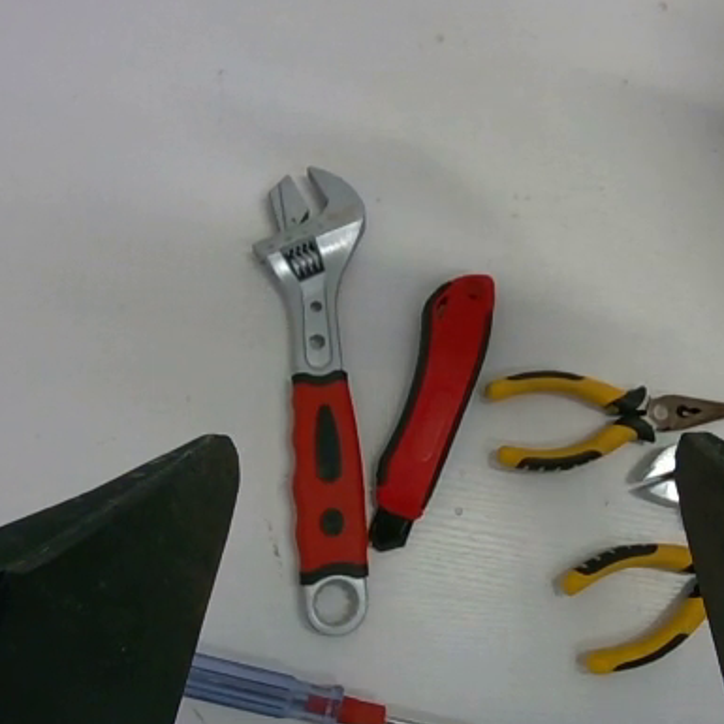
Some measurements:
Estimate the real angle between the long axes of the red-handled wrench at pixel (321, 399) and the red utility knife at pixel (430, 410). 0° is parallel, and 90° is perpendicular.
25°
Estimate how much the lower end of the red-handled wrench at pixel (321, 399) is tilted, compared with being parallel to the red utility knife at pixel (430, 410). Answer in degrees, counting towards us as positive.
5
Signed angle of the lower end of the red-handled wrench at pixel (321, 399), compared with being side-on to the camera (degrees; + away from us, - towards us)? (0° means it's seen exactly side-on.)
-17
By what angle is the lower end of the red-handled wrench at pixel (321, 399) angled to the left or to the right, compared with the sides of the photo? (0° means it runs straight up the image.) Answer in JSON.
{"direction": "right", "degrees": 5}
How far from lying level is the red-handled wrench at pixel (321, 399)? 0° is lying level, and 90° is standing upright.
0°
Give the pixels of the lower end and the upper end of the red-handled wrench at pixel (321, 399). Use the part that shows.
(342, 634) and (301, 168)
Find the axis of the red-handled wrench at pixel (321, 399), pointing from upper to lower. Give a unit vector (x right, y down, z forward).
x=0.10, y=0.95, z=-0.30
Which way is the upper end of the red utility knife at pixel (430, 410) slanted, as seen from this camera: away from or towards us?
Away
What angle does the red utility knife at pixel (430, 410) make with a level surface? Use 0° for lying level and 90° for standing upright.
4°
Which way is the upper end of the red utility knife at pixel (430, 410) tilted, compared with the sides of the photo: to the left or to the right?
Right
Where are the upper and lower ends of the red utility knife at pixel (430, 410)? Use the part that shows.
(475, 272) and (384, 552)
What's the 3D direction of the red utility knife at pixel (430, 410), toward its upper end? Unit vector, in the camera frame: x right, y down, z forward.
x=0.33, y=-0.91, z=0.25
